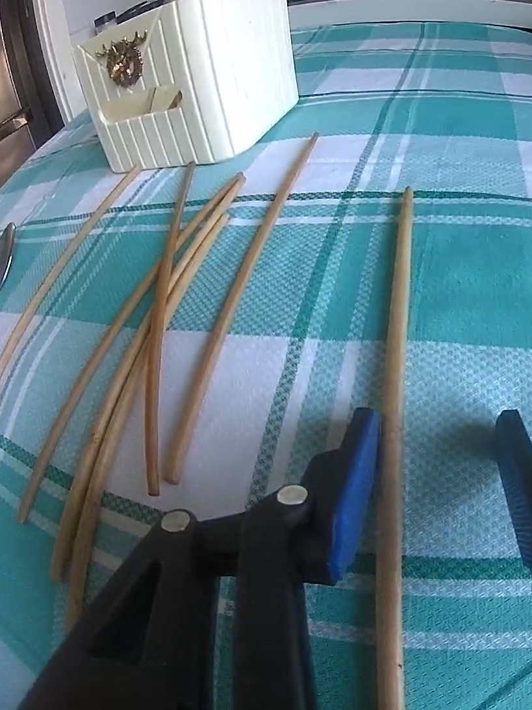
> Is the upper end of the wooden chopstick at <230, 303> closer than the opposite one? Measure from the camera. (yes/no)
No.
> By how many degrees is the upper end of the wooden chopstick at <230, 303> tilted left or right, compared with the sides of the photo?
23° right.
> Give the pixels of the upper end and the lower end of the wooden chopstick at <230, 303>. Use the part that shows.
<317, 134> and <171, 484>
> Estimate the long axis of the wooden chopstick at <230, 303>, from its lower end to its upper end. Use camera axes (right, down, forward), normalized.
(0.26, -0.83, 0.48)
